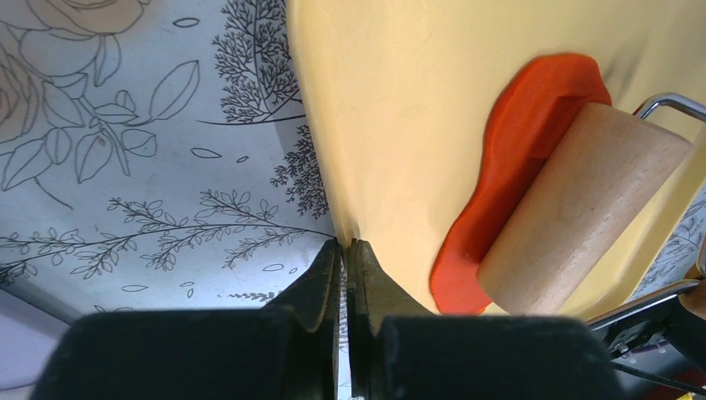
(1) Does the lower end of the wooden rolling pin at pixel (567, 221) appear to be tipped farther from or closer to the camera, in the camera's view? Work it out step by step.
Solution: Ends: lower (502, 308); upper (644, 120)
Axis, upper to lower (right, down, forward): x=-0.35, y=0.83, z=0.43
Result: Farther
